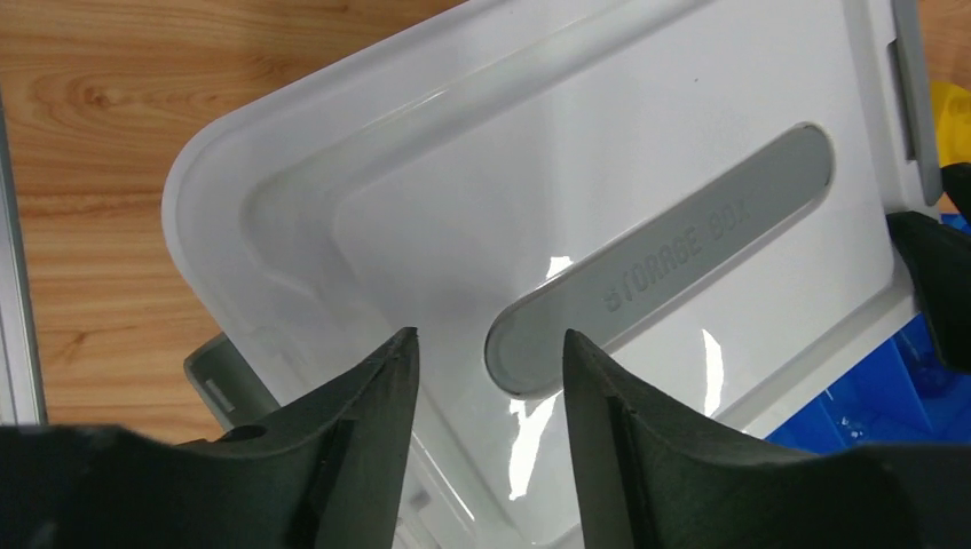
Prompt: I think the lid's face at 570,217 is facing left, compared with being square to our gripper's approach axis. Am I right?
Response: No.

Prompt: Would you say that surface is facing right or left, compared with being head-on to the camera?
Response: Right.

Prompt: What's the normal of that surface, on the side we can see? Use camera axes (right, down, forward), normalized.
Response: (0.32, 0.17, -0.93)

